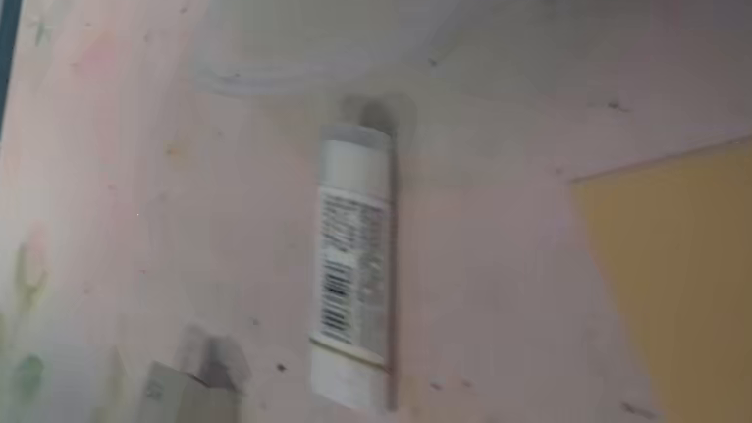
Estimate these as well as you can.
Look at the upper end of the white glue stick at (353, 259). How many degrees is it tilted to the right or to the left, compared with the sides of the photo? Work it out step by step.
Ends: upper (353, 125); lower (352, 409)
Result: 0 degrees

